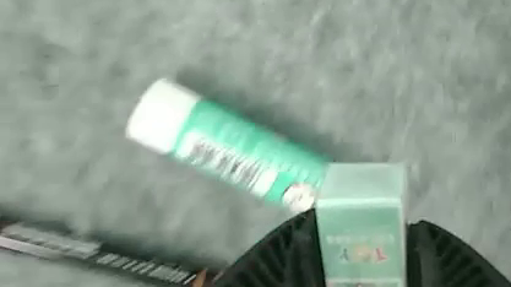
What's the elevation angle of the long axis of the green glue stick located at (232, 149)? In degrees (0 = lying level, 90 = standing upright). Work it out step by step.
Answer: Ends: right (318, 190); left (136, 103)
Axis, left to right (right, down, forward): (0.89, 0.45, 0.01)
Up: (-0.19, 0.38, -0.91)
Result: 1°
